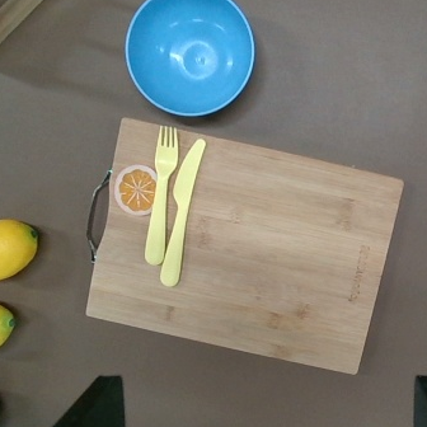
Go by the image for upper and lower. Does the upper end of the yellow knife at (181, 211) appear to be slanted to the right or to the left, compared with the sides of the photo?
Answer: Right.
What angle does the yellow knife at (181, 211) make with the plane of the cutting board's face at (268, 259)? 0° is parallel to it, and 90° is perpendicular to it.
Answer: 0 degrees.
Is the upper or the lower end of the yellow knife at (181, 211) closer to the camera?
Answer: Upper.
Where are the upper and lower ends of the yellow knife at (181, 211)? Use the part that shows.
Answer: (193, 137) and (169, 286)
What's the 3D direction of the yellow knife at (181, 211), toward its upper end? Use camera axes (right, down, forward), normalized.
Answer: x=0.16, y=-0.97, z=-0.15
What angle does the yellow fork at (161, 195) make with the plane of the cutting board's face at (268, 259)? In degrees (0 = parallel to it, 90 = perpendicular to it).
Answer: 0 degrees.
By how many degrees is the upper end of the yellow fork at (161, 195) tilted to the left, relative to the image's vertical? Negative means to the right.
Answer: -7
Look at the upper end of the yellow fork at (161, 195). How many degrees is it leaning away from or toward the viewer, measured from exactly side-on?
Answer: 7 degrees toward.
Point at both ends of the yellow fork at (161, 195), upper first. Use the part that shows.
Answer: (169, 127) and (153, 264)
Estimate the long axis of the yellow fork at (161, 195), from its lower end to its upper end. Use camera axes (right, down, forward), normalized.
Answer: x=0.12, y=-0.98, z=-0.14
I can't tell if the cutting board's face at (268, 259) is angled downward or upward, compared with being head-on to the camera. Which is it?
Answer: Down.
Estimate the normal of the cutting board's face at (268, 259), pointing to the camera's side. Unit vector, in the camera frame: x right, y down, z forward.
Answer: x=-0.17, y=0.12, z=-0.98
